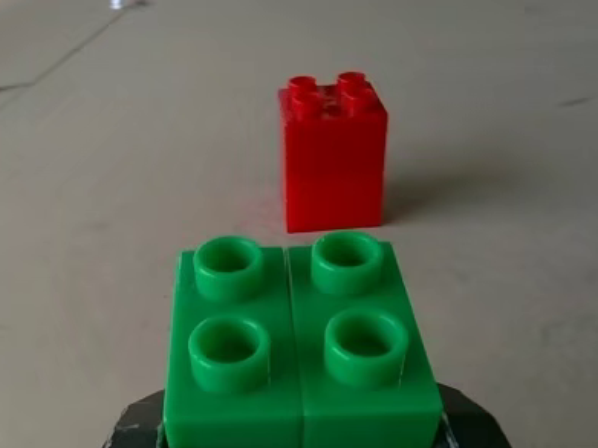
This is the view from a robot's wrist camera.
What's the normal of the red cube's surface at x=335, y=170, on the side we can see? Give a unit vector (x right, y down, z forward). (0.12, 0.43, -0.90)
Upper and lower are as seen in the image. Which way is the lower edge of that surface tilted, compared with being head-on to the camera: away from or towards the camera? Away.
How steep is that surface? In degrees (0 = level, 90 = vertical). 86°.
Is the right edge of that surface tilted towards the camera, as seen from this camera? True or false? False.
